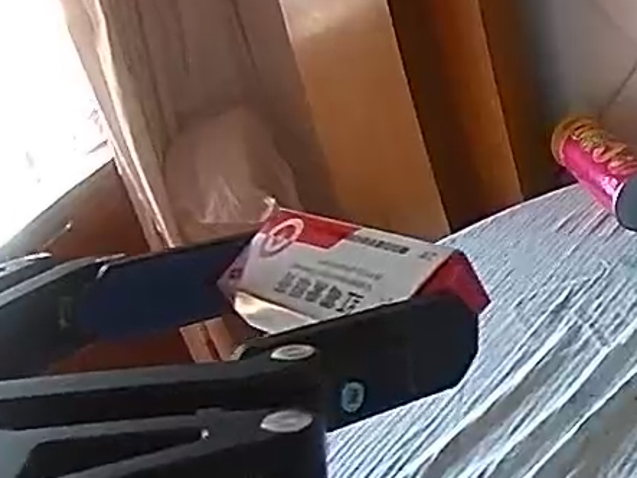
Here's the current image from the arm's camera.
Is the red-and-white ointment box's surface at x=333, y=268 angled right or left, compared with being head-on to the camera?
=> Left
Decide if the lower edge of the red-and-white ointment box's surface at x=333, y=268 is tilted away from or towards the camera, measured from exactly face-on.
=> Towards the camera
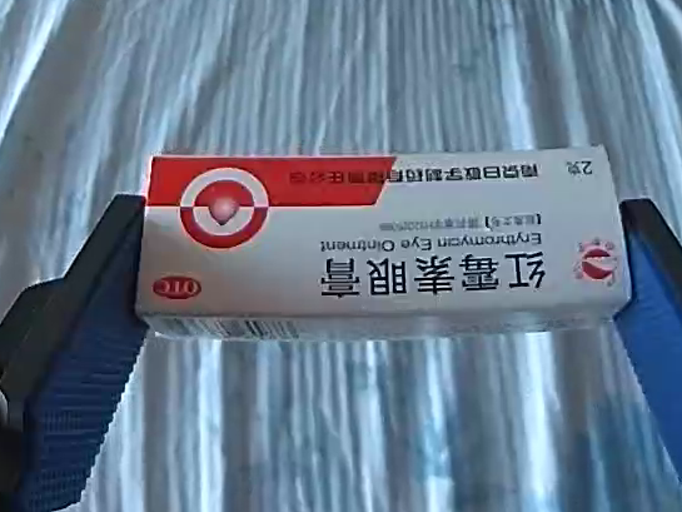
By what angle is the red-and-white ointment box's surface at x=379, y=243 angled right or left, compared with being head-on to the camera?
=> 1 deg left
